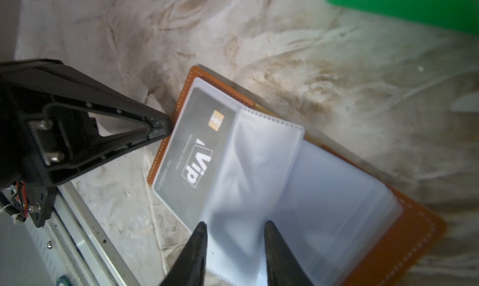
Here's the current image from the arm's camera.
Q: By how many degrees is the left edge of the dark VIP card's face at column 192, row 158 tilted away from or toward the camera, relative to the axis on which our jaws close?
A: 27 degrees away from the camera.
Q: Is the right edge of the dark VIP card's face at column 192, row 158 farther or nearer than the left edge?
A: Nearer.
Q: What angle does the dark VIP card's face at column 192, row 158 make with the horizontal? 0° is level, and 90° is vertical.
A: 4 degrees.
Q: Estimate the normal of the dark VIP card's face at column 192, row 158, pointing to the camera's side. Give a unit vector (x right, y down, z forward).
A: [-0.44, 0.05, -0.90]
